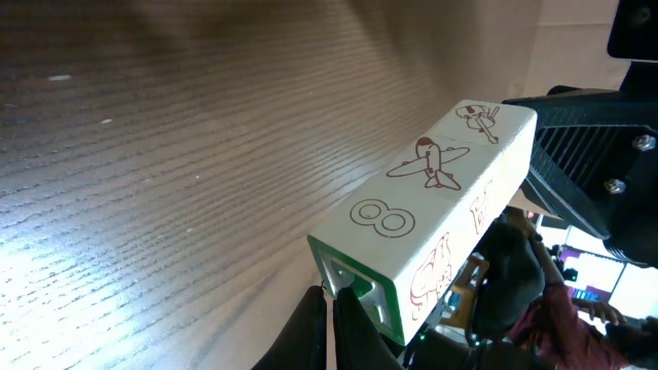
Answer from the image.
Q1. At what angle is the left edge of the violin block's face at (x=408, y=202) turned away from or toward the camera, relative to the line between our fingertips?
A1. 8 degrees away.

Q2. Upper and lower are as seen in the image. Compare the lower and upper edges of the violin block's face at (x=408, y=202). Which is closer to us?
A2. Lower.

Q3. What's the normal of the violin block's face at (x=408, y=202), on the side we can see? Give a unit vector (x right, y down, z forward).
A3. [-0.13, -0.75, -0.64]

